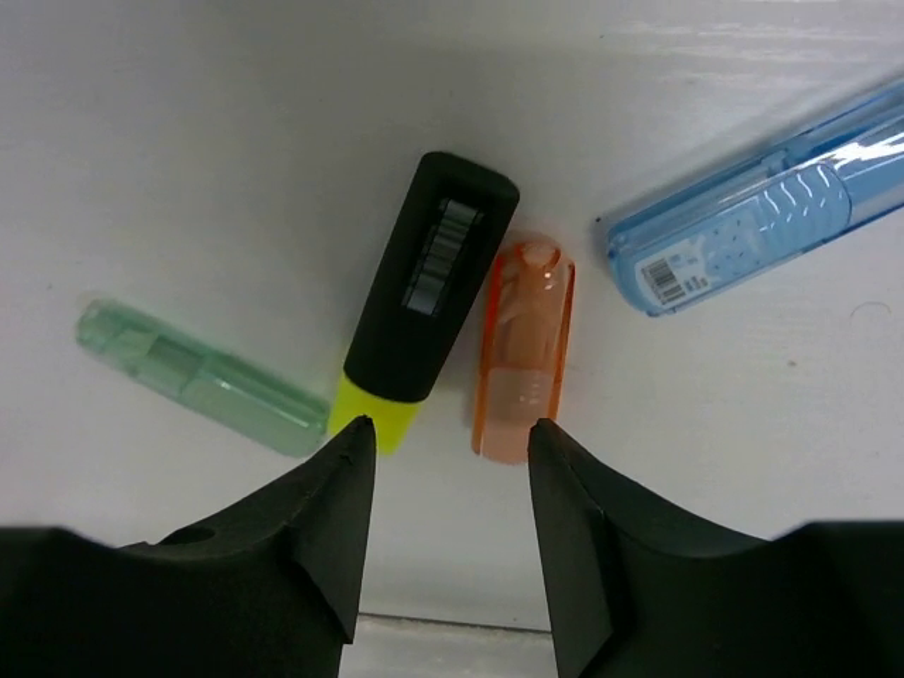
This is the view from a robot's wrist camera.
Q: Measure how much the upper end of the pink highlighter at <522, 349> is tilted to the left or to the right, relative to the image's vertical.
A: 11 deg to the right
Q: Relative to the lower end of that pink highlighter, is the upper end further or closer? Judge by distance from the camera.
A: closer
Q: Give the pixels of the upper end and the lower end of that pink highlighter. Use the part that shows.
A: <544, 236> and <499, 462>
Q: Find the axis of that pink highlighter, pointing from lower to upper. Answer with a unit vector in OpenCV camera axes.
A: [0.07, -0.78, -0.63]
